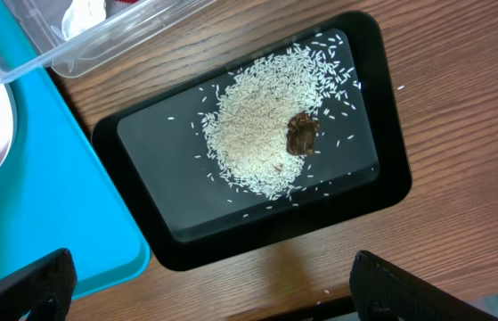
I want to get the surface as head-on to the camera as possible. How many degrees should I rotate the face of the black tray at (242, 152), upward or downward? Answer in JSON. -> {"turn": "up", "degrees": 19}
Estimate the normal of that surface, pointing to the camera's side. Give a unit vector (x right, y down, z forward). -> [0.07, 0.35, -0.93]
